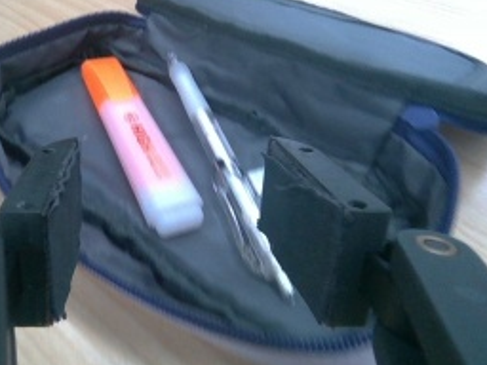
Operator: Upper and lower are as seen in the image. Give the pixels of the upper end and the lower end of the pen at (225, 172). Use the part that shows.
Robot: (174, 52) and (280, 303)
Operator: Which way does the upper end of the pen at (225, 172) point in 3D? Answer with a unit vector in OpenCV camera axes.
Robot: x=-0.36, y=-0.84, z=0.42
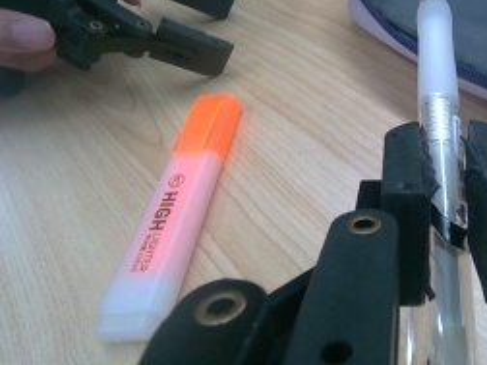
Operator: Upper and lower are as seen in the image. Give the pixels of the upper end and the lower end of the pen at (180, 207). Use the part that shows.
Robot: (225, 93) and (125, 343)
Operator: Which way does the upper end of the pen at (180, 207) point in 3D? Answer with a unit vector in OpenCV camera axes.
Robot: x=0.22, y=-0.82, z=0.52
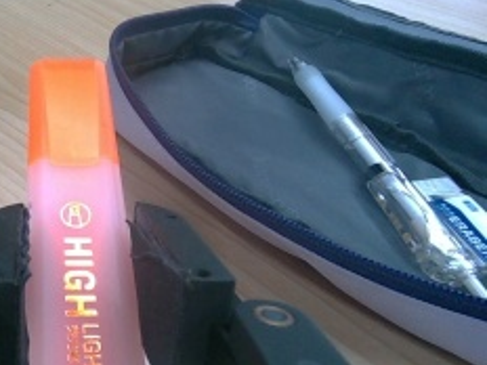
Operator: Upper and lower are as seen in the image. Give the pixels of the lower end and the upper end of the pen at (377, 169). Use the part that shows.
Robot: (473, 300) and (295, 56)
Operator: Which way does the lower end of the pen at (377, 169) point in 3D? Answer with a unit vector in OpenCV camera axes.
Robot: x=0.34, y=0.76, z=-0.55
